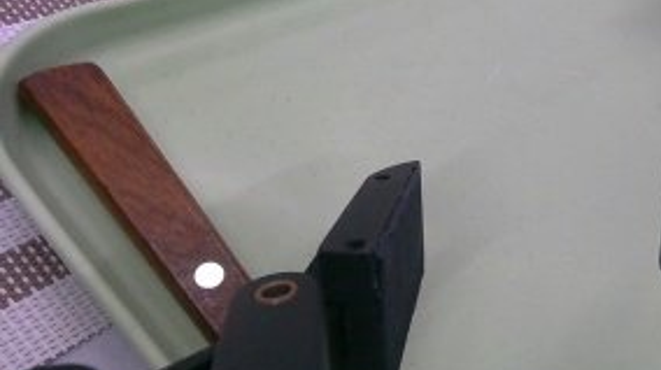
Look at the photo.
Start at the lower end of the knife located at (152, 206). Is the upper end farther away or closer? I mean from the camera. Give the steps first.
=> Ends: upper (52, 68); lower (237, 324)
Axis, lower to upper (right, down, forward): x=-0.57, y=-0.77, z=0.29
Result: Farther away.
